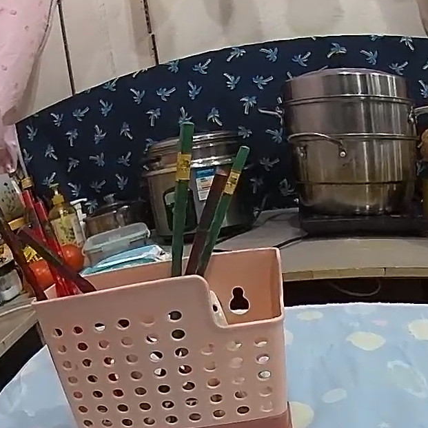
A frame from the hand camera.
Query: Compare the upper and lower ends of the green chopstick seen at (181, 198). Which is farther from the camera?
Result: Lower
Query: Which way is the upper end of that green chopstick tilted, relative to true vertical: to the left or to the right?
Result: Right
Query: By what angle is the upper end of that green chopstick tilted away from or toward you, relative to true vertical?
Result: Toward by 4°
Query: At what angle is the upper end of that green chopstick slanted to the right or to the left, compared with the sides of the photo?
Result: Right by 4°
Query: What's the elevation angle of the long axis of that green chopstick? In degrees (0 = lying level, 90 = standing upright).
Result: 76°
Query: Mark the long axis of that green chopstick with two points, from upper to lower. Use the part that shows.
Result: (188, 121) and (176, 276)
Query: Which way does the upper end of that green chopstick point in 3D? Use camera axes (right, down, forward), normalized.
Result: (0.08, -0.97, -0.21)
